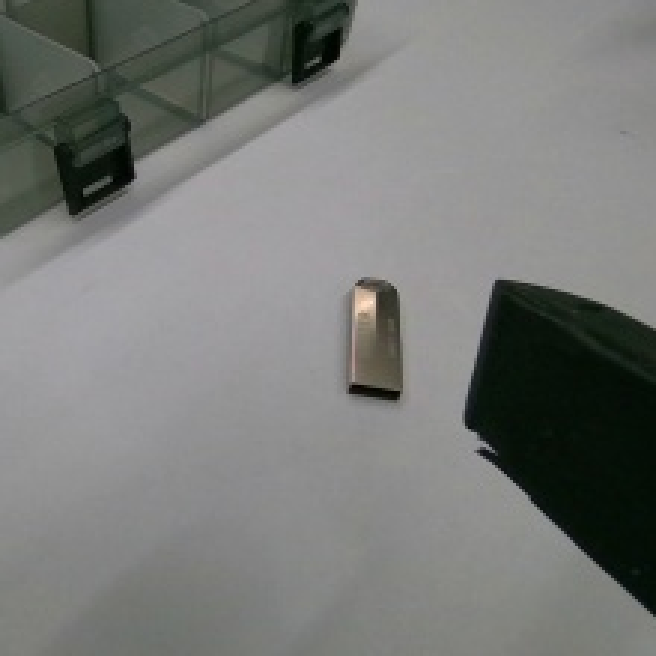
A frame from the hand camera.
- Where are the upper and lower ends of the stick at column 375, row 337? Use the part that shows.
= column 372, row 278 and column 377, row 397
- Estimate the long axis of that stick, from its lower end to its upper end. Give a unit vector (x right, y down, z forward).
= [0.02, -0.74, 0.67]
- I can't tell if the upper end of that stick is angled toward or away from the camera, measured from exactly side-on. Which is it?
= away from the camera
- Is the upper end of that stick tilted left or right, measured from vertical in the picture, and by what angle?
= 2° left
